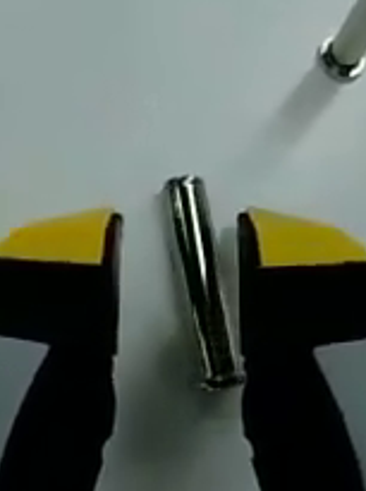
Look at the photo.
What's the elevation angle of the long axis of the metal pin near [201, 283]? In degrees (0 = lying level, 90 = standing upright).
1 deg
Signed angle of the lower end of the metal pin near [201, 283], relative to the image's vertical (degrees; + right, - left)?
11
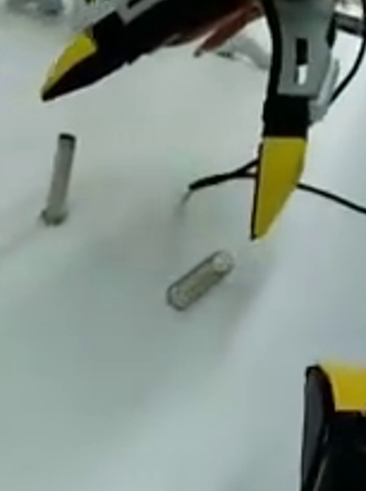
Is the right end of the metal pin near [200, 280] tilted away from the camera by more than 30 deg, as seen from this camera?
yes
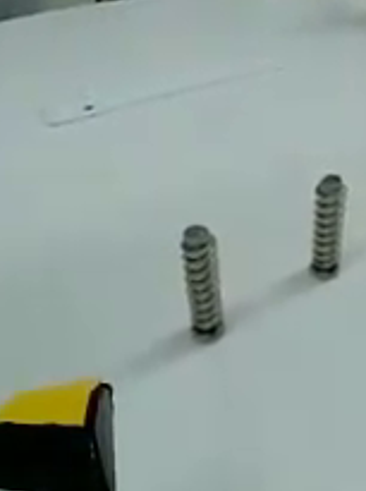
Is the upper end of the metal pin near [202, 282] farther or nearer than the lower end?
nearer
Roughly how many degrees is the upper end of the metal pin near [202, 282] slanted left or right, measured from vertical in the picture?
left by 6 deg
